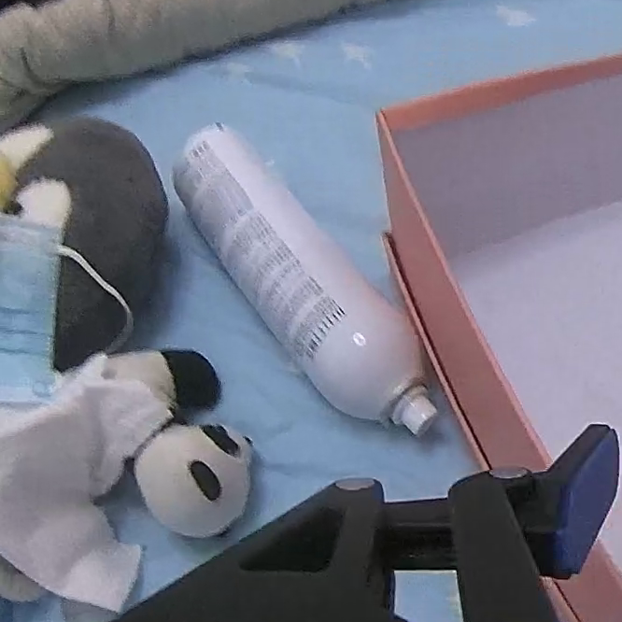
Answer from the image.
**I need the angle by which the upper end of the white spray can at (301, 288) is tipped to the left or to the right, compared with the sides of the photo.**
39° left

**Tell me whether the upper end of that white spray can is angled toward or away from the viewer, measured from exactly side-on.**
away

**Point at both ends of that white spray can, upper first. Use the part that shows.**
(192, 137) and (425, 429)

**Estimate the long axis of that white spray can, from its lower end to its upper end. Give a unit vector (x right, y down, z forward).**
x=-0.57, y=-0.65, z=0.51

